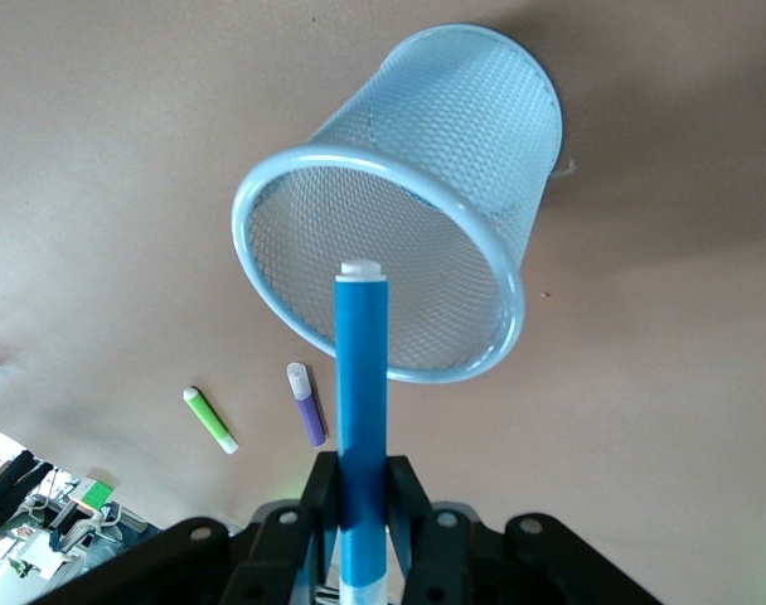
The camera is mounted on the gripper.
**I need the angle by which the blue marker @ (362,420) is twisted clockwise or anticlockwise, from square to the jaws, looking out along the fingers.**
0 degrees

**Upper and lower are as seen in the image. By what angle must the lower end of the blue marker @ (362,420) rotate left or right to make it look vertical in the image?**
Turn it 1 degree left

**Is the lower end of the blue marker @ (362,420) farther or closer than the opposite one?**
Farther

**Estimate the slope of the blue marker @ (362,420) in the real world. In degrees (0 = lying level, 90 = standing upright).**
38 degrees

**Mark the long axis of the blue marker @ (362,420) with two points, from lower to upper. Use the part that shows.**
(366,604) and (360,260)

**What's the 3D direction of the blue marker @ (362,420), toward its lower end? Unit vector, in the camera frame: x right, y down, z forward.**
(0.01, 0.99, 0.12)

